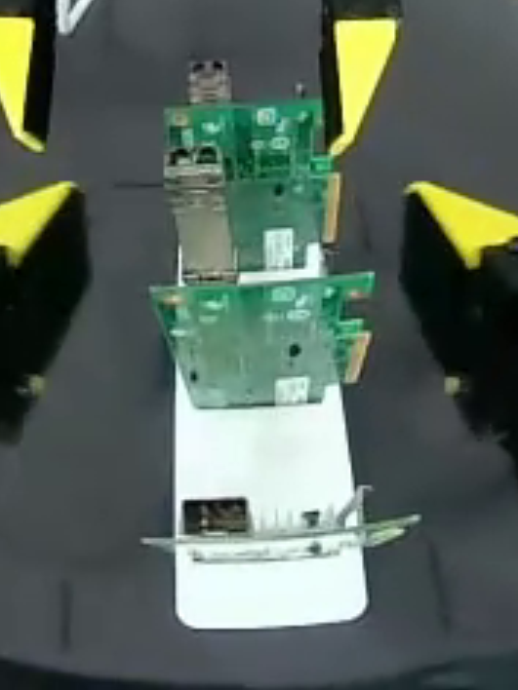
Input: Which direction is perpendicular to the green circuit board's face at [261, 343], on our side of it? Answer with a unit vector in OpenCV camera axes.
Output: x=0.07, y=0.91, z=-0.41
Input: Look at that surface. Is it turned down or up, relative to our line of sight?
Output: down
